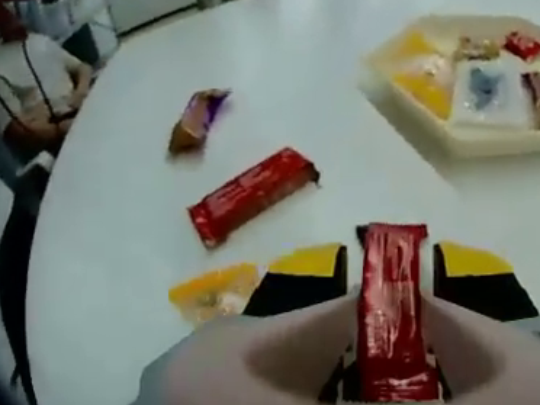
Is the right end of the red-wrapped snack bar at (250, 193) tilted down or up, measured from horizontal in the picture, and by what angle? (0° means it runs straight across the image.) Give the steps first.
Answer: Ends: right (307, 155); left (194, 230)
Result: 34 degrees up
